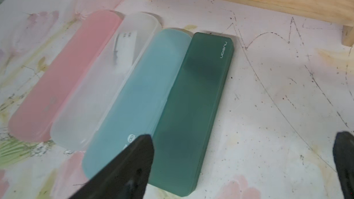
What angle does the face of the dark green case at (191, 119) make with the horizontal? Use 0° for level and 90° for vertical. 1°
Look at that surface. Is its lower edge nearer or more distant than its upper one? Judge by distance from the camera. Nearer
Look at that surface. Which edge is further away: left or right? Left
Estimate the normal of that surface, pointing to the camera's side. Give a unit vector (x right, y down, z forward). x=-0.40, y=-0.25, z=-0.88
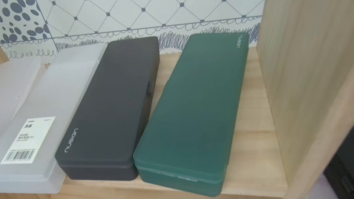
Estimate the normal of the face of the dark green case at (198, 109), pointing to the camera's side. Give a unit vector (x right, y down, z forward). x=-0.06, y=-0.80, z=-0.60
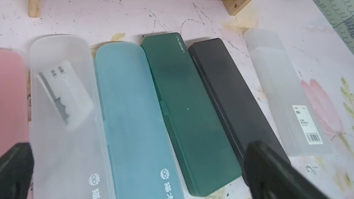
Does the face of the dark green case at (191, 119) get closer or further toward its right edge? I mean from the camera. Further
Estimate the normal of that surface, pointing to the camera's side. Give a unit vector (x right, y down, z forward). x=0.46, y=-0.32, z=-0.82
